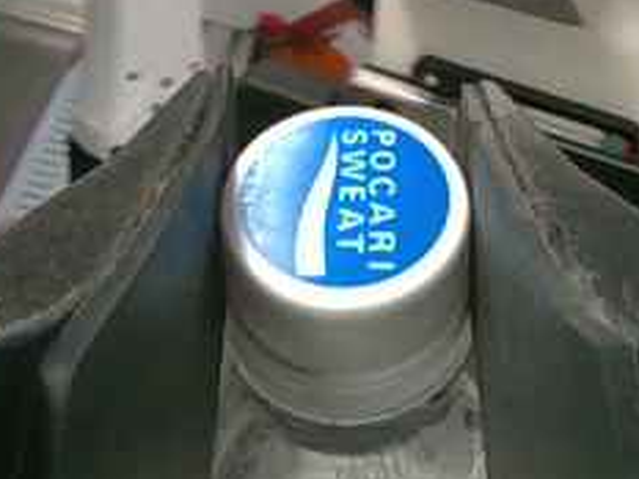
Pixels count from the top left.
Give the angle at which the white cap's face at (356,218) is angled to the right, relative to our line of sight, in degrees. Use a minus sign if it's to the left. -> 2
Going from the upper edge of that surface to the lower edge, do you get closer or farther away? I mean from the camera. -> closer
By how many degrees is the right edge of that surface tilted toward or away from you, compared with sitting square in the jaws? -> 2° away from me
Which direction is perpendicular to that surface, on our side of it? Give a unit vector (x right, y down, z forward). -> x=0.01, y=-0.58, z=-0.81
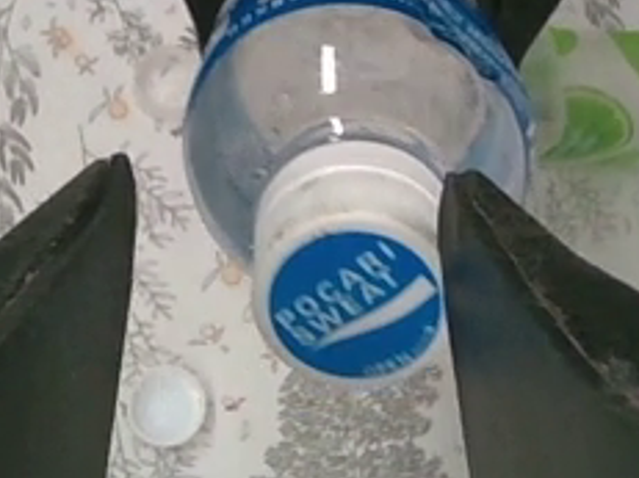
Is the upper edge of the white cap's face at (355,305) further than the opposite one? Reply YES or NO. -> NO
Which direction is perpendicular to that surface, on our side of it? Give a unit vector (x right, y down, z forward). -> x=-0.02, y=0.47, z=-0.88
